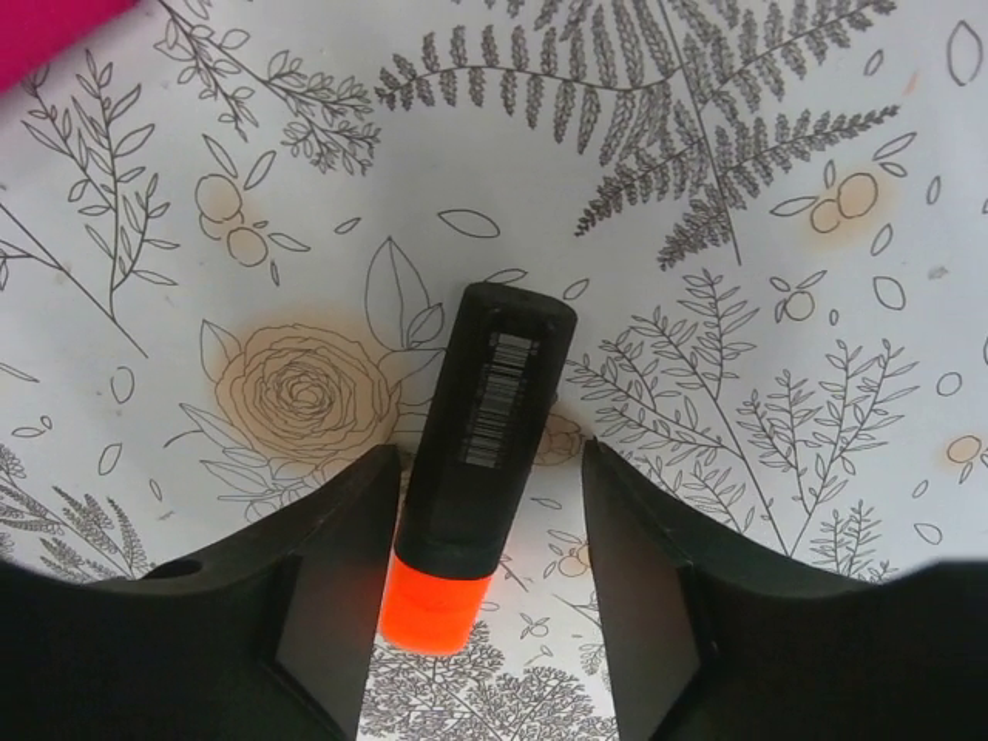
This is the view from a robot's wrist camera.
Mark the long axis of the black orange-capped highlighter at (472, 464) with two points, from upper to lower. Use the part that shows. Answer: (525, 288) and (415, 654)
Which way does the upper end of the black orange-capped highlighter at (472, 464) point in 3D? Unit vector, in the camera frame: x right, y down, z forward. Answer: [0.26, -0.87, -0.42]
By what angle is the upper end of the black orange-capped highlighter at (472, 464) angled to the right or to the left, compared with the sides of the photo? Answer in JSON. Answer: {"direction": "right", "degrees": 17}
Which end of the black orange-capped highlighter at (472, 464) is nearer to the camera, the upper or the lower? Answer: upper
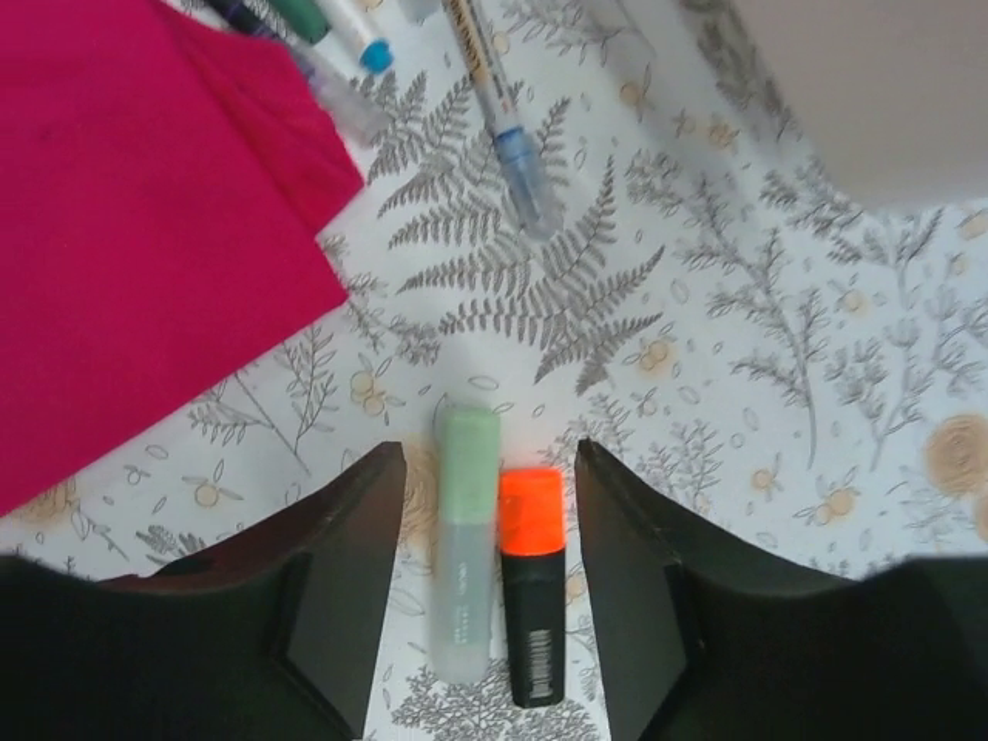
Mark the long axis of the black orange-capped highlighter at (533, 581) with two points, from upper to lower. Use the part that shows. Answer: (527, 469) and (541, 707)
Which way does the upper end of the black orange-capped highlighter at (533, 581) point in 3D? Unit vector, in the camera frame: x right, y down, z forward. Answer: [-0.07, -0.99, -0.14]
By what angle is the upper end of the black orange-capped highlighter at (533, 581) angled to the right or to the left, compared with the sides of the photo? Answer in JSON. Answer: {"direction": "left", "degrees": 3}
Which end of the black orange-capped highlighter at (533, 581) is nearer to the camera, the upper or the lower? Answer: upper
